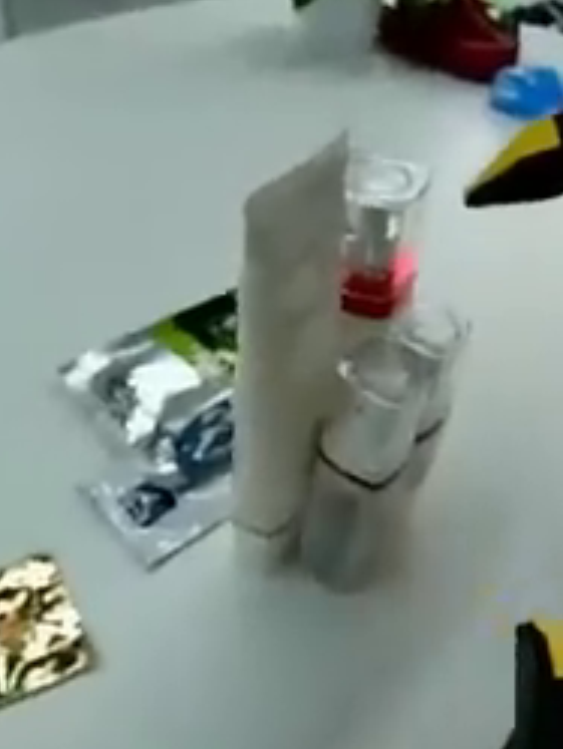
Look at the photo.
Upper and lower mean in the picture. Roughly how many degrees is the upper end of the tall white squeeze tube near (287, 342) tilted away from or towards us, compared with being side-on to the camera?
Towards by 42°.
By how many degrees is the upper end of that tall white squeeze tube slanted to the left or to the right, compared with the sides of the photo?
Right by 6°.
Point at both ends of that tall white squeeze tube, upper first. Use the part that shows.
(305, 132) and (263, 551)
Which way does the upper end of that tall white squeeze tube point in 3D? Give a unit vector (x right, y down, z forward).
x=0.08, y=-0.76, z=-0.64
